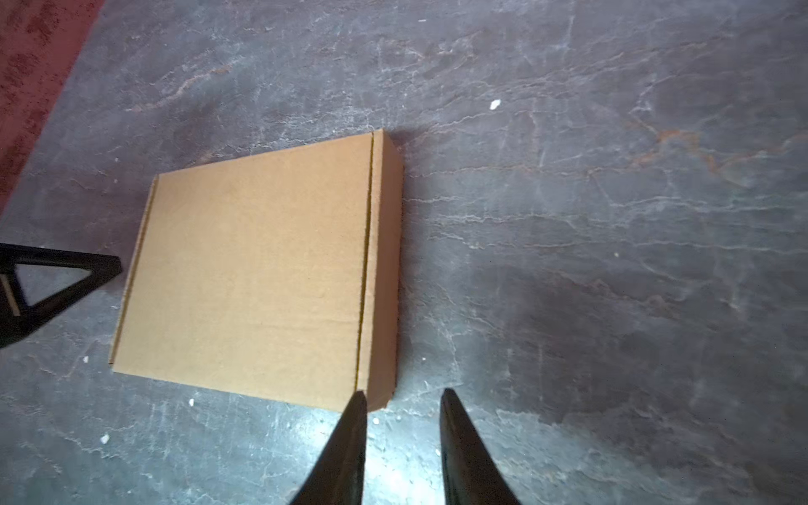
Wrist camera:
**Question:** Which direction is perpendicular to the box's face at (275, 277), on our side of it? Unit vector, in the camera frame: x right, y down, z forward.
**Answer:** [-0.32, -0.21, -0.92]

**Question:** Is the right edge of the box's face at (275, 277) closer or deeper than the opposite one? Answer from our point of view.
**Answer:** Closer.

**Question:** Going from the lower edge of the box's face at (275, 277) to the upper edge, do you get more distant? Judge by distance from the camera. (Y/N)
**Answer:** Y

